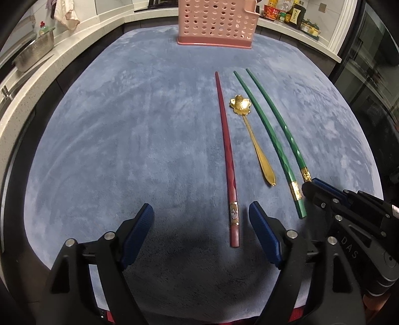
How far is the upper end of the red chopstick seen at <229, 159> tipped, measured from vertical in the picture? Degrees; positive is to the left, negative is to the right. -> 6
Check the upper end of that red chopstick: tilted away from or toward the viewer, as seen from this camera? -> Away
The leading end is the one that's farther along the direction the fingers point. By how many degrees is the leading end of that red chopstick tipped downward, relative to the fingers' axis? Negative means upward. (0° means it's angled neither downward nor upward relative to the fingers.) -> -49
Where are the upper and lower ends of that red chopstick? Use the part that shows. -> <215, 71> and <235, 248>
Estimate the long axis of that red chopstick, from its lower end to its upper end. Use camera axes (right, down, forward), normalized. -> x=-0.01, y=-0.90, z=0.44
